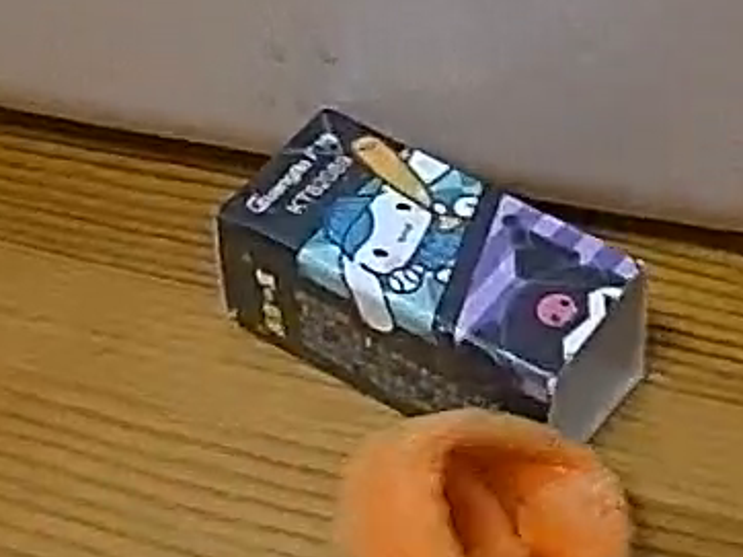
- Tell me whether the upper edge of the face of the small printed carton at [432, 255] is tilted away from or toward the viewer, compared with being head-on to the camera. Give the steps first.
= Normal (right, down, forward): x=-0.06, y=-0.66, z=-0.75
Result: Away from the viewer
